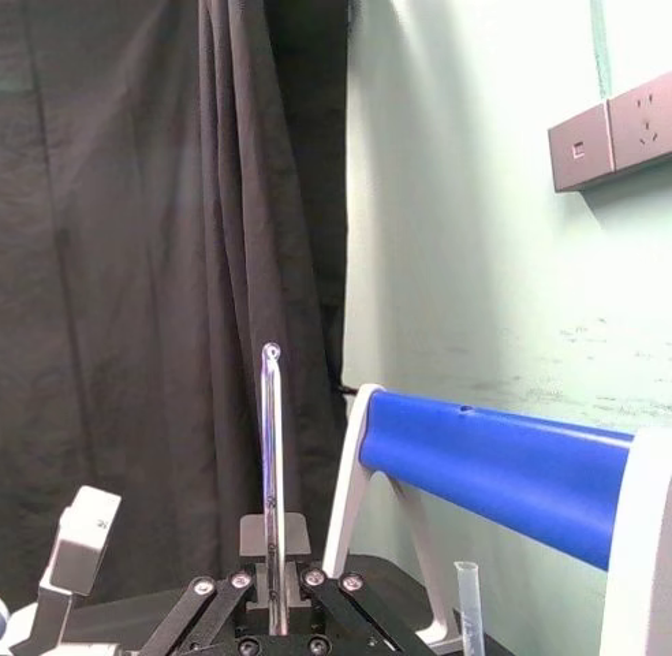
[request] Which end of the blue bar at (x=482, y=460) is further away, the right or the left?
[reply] left
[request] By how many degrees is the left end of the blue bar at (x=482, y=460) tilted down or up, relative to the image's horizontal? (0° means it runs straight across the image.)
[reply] up by 20°
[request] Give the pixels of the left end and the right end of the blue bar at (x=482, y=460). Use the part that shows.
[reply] (x=365, y=418) and (x=625, y=511)
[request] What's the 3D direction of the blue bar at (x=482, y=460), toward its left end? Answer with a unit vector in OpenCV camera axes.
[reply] (-0.42, -0.01, 0.91)
